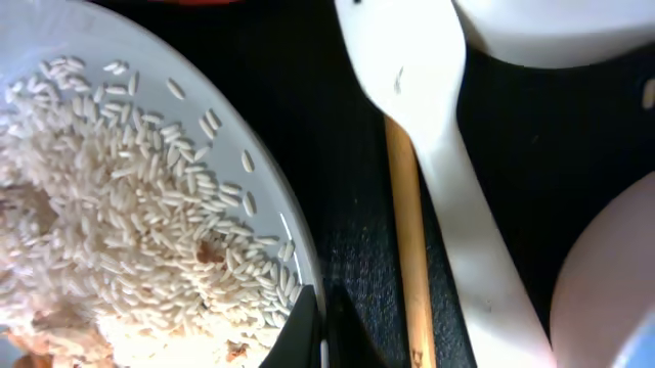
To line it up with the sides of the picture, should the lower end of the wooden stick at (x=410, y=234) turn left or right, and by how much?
Turn it 6° left.
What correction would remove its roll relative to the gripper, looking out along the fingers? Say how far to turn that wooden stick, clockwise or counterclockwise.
Turn it 10° clockwise.
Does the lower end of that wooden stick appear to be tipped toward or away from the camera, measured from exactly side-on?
Away.
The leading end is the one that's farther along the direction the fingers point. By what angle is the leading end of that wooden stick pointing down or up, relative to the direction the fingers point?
75° up.
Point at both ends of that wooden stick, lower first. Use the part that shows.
(x=424, y=367) and (x=397, y=115)
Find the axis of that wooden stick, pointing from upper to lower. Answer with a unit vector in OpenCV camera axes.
[0.15, 0.97, 0.19]
